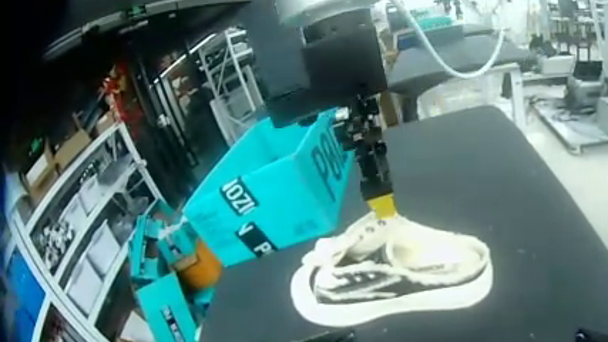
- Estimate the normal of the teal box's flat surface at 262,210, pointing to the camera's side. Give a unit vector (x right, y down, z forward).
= [-0.22, 0.49, -0.84]
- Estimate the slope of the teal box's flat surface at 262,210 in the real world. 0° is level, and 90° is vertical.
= 90°
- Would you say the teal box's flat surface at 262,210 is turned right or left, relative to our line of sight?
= left
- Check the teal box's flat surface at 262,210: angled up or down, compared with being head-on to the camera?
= down
